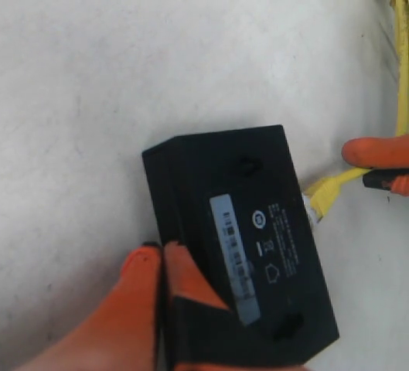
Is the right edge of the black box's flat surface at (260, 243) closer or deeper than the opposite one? deeper
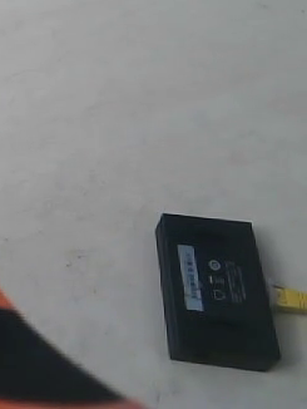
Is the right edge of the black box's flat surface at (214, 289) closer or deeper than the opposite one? deeper
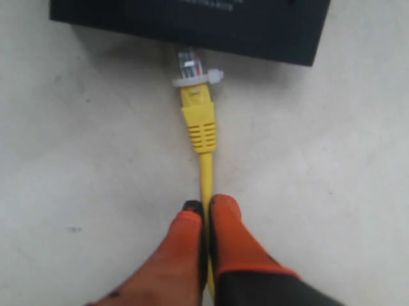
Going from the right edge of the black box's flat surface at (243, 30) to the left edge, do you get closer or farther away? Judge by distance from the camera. closer
